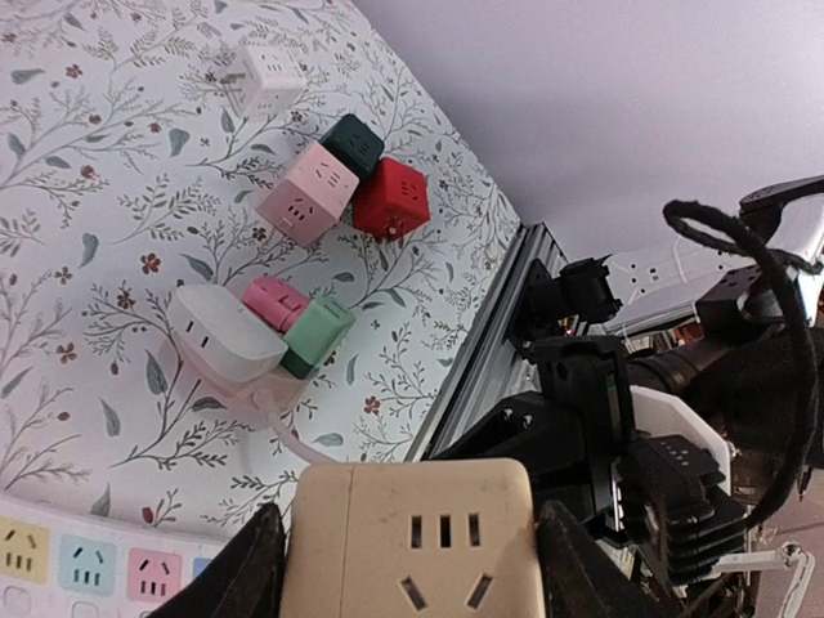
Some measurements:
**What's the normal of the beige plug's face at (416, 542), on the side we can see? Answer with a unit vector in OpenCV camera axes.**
(0.00, -0.60, -0.80)

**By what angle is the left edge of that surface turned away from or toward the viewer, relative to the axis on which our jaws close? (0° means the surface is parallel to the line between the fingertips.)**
0 degrees

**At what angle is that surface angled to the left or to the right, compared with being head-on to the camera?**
1 degree right

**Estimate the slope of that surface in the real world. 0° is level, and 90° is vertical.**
44 degrees

